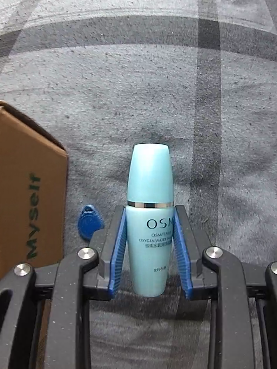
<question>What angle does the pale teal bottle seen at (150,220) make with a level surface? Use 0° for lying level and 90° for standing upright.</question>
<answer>5°</answer>
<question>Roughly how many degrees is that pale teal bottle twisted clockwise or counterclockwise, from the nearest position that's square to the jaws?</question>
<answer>Clockwise by 1°</answer>
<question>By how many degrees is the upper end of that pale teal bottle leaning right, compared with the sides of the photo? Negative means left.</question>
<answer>1</answer>
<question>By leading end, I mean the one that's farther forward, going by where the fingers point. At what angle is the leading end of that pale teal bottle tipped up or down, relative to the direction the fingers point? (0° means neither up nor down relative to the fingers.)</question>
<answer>Up by 69°</answer>
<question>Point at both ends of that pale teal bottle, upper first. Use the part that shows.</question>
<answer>(151,143) and (148,296)</answer>
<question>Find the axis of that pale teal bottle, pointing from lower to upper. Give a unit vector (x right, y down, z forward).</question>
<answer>(0.02, -1.00, -0.03)</answer>
